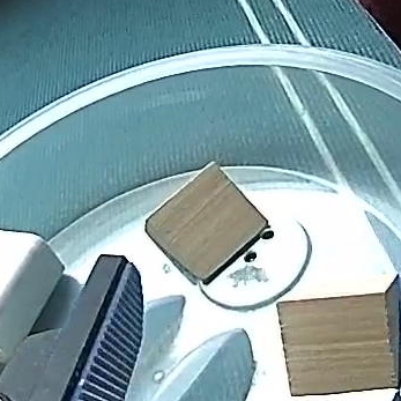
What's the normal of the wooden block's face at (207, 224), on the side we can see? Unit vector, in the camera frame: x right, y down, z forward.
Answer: x=0.05, y=-0.17, z=-0.98
